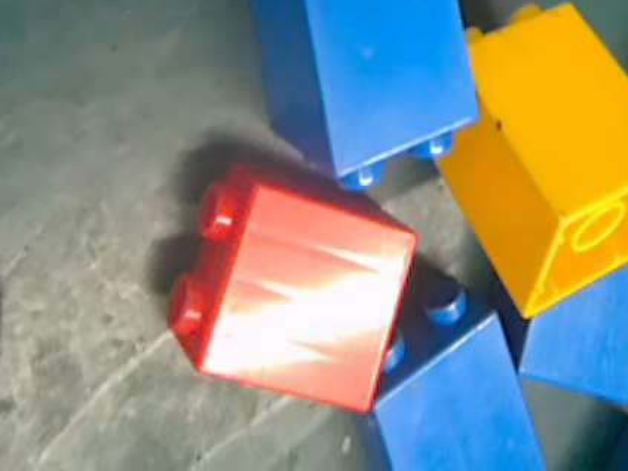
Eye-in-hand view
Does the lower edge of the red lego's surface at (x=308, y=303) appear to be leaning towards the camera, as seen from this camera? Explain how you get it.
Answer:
Normal (right, down, forward): [0.36, 0.38, -0.85]
Result: No.
